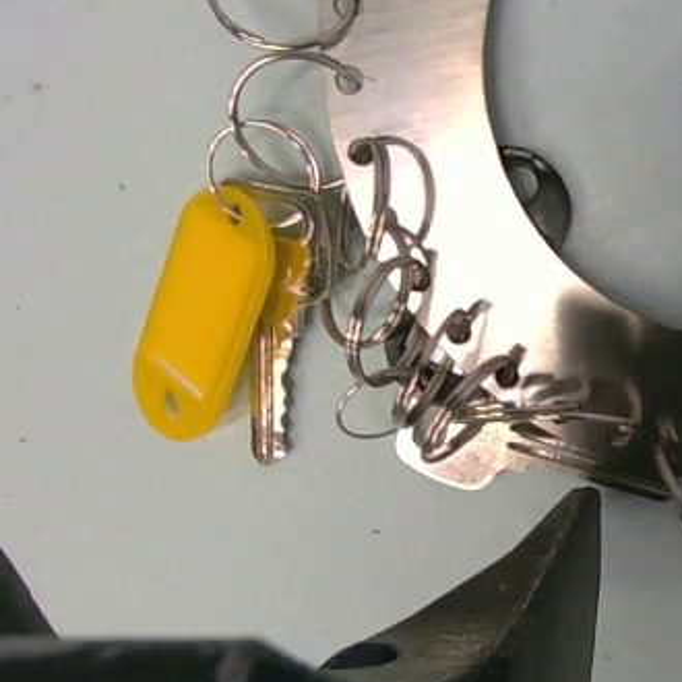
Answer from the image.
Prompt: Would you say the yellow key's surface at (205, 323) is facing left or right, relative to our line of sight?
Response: Left.

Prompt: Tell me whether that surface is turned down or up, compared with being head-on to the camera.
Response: Down.

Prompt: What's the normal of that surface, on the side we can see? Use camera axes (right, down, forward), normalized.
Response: (-0.53, 0.15, -0.83)

